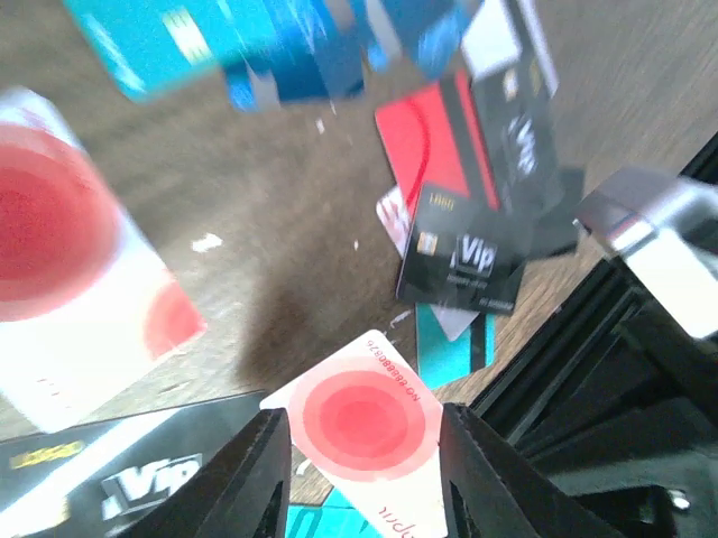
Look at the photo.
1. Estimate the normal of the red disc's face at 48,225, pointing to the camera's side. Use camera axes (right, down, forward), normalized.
[0.56, 0.16, -0.82]
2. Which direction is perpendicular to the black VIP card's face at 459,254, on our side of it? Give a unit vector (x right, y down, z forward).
[0.56, 0.15, -0.82]
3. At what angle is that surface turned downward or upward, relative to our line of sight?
Downward by 11 degrees
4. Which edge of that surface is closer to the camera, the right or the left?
The left edge
